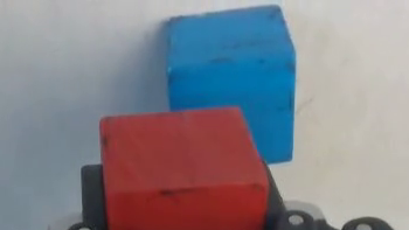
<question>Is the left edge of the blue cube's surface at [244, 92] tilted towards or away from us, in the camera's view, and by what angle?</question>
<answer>towards by 5 degrees</answer>
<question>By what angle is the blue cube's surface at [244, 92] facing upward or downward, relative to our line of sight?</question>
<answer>down by 27 degrees</answer>
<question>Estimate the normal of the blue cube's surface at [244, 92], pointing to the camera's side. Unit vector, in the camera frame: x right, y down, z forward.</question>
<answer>[0.04, 0.47, -0.88]</answer>
